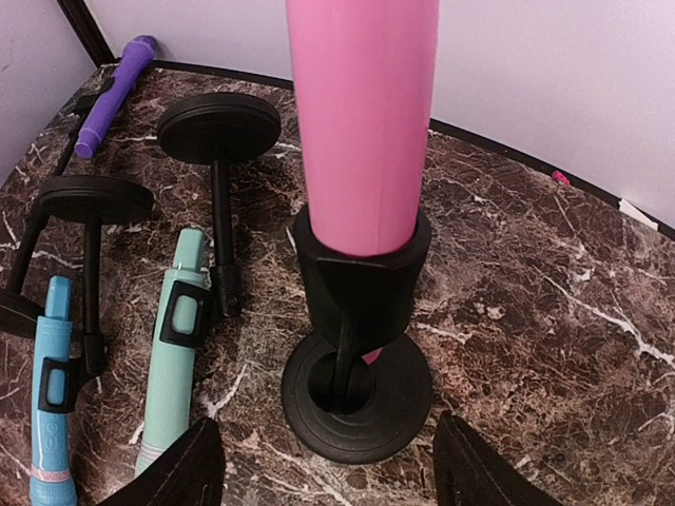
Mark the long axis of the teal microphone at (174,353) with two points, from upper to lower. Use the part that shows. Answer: (201,231) and (157,478)
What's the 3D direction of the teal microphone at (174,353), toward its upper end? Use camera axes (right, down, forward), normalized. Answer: [0.13, -0.94, 0.32]
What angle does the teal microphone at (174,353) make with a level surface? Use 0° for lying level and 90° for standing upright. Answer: 5°.
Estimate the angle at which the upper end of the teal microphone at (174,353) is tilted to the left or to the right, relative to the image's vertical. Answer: To the right by 10°.
